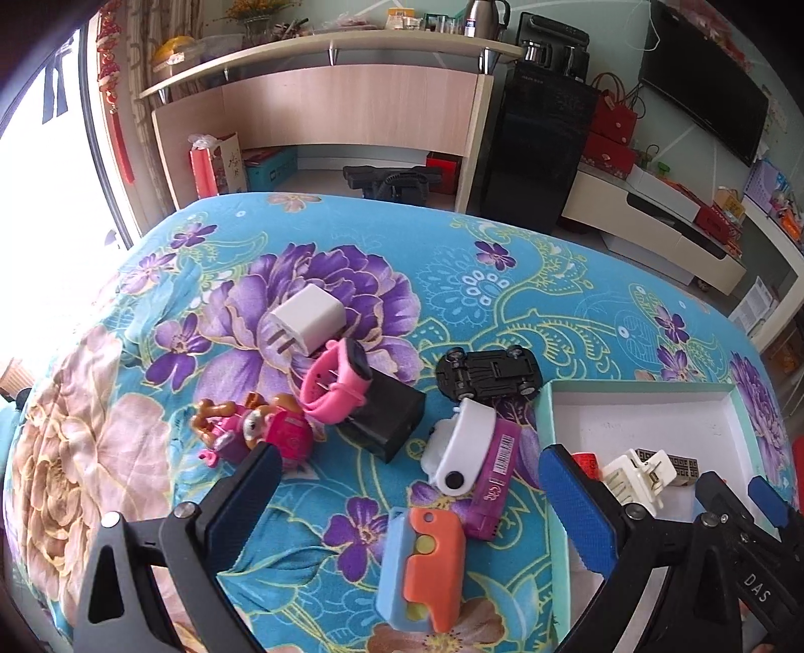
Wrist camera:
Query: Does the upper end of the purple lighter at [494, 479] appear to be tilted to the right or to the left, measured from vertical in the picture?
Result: To the right.
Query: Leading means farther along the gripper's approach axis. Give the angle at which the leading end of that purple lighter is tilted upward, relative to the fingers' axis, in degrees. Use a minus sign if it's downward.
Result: 36
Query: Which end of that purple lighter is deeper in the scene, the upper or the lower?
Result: The upper end.
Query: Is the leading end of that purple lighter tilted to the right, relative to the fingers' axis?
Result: Yes.
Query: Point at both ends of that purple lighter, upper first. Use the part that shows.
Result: [508, 419] and [476, 538]
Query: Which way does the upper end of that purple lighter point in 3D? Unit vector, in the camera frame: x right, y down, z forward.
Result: (0.37, -0.67, 0.64)
